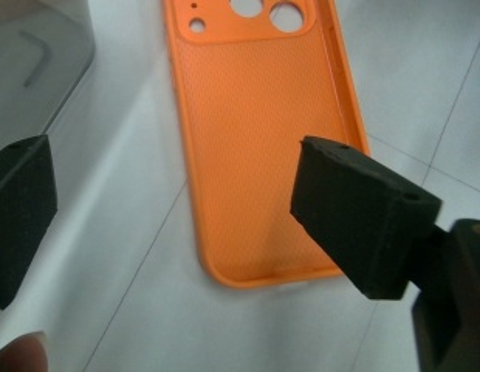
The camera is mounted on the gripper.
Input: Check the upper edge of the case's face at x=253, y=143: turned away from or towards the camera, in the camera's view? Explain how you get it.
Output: Normal (right, down, forward): (0.30, -0.19, -0.94)
Result: away
